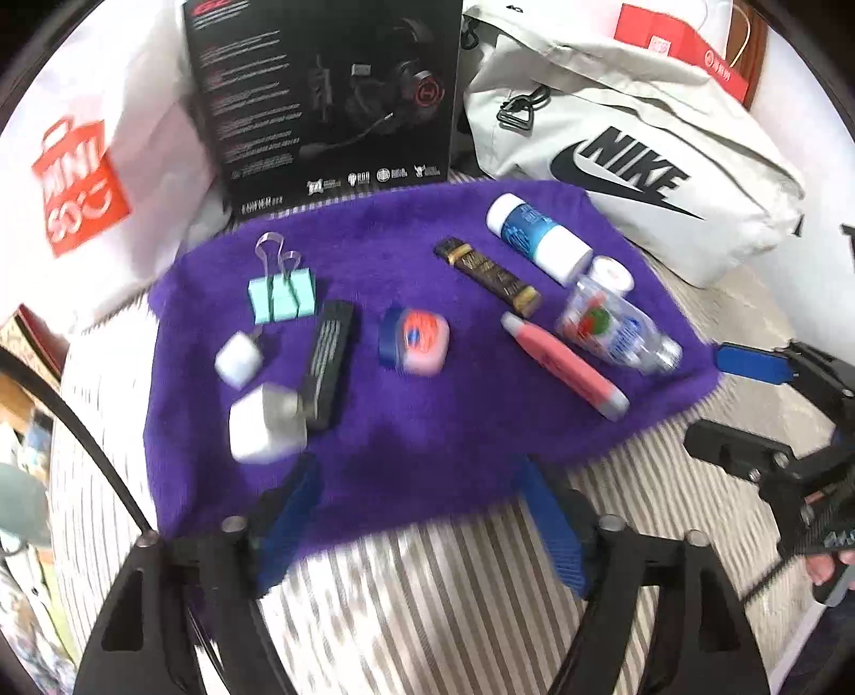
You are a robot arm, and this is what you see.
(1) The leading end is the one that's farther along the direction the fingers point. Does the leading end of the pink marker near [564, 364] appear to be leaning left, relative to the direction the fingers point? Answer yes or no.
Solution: yes
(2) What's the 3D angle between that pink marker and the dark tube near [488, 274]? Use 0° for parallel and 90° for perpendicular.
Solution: 4°
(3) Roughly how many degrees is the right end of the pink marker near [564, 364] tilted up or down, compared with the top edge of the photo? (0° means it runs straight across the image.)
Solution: 38° down
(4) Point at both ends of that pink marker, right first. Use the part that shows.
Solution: [624, 413] and [502, 317]
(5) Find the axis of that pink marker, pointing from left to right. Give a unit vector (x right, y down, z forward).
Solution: (0.74, 0.58, -0.35)
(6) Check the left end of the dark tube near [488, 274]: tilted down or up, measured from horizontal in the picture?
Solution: up
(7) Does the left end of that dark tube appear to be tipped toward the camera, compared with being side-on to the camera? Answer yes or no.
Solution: no
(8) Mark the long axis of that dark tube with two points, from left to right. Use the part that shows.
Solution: [438, 240] and [536, 310]
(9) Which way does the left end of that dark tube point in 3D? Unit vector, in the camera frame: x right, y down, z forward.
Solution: (-0.69, -0.62, 0.37)
